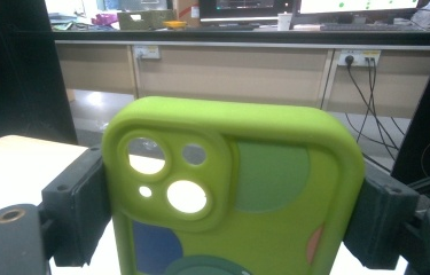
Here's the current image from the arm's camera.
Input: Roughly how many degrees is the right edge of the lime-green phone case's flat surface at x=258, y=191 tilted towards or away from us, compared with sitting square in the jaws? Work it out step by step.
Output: Normal (right, down, forward): (-0.07, 0.31, -0.95)
Line between the fingertips: (0.99, 0.01, 0.10)
Result: Towards by 10°.
